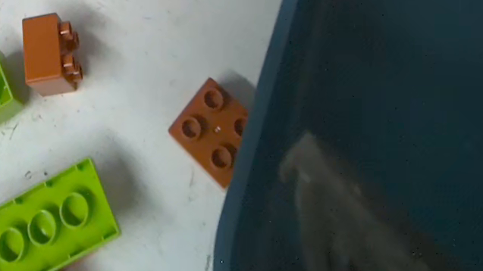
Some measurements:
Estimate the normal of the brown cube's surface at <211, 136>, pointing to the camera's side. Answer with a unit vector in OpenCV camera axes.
[0.04, -0.14, -0.99]
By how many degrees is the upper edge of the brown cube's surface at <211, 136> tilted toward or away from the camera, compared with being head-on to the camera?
8 degrees away
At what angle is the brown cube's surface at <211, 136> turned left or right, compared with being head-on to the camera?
0 degrees
